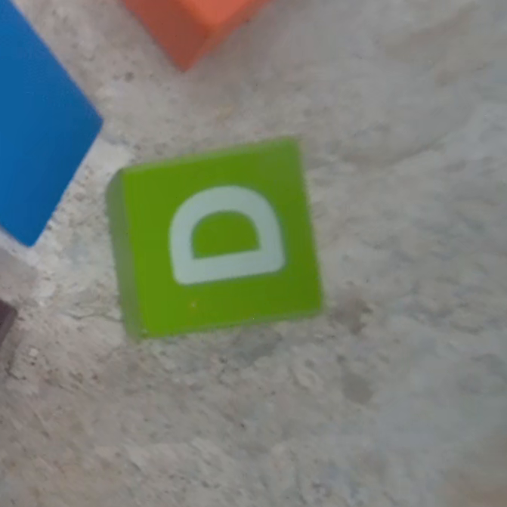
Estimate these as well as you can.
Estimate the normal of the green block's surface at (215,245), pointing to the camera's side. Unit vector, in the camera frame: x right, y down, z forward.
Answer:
[0.37, -0.05, -0.93]
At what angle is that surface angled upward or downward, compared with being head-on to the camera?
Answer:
Up by 4°
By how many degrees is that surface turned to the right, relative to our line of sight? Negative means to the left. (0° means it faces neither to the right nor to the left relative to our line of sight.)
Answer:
19
